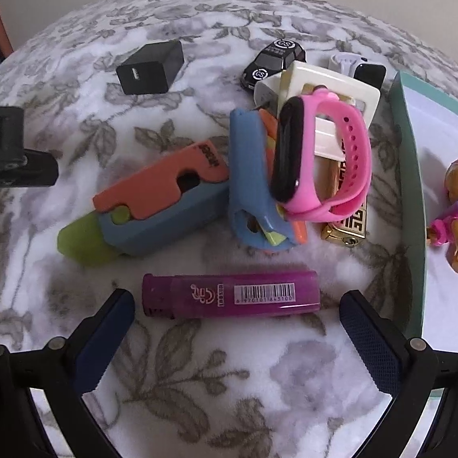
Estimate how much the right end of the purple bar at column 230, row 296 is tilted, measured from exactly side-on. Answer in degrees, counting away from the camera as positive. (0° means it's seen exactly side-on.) -1
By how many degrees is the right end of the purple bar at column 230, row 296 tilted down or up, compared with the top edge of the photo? 2 deg up
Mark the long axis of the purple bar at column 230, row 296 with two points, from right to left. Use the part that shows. column 319, row 289 and column 141, row 297
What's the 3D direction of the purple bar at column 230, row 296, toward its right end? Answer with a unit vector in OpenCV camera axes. (1.00, -0.04, -0.01)
